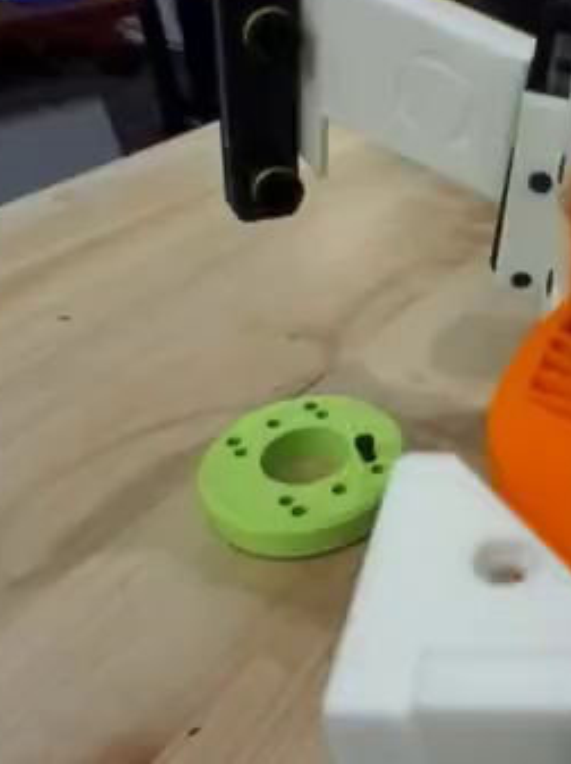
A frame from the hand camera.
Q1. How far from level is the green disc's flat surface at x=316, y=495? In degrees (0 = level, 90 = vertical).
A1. 1 degree

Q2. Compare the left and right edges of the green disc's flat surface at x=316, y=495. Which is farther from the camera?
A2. left

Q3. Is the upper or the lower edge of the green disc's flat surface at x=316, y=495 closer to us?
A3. lower

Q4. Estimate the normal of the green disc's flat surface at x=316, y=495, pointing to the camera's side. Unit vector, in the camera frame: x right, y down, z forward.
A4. (-0.17, -0.78, -0.60)

